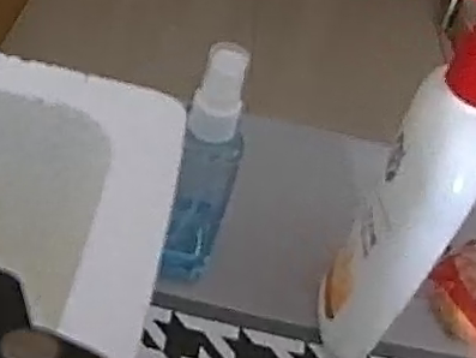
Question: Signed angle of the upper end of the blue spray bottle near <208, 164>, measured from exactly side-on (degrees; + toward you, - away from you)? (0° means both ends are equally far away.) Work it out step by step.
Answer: Ends: upper <226, 42>; lower <183, 284>
Axis, lower to upper (right, down, forward): x=0.16, y=-0.77, z=-0.62
Result: 39

